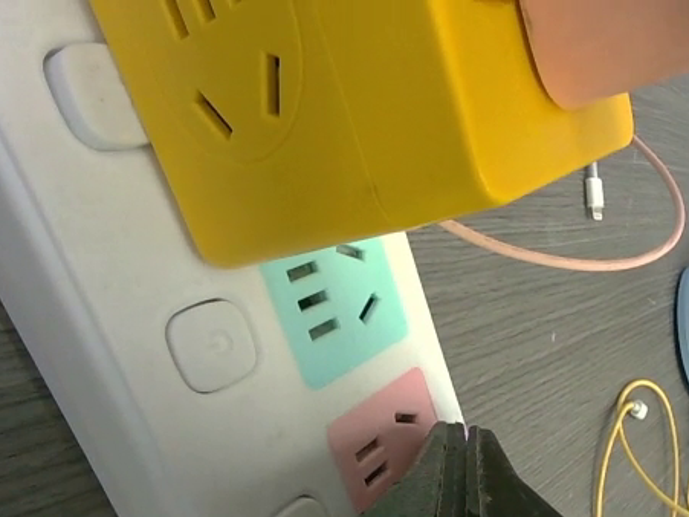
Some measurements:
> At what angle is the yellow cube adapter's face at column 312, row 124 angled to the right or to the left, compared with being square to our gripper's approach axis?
29 degrees left
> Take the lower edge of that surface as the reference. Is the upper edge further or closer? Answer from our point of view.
Closer
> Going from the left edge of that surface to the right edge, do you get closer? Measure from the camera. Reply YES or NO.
YES
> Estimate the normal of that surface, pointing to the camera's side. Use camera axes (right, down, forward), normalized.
x=-0.62, y=0.35, z=-0.70
